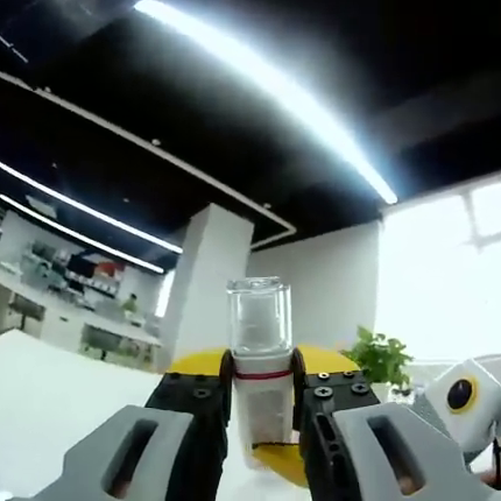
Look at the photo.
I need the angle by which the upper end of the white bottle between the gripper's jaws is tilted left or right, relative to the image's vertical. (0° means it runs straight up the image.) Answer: Left by 3°
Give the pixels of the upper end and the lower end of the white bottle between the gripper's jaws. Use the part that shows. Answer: column 259, row 278 and column 267, row 466
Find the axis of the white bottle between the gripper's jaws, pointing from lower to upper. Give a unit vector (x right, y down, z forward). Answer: [-0.04, -1.00, 0.02]
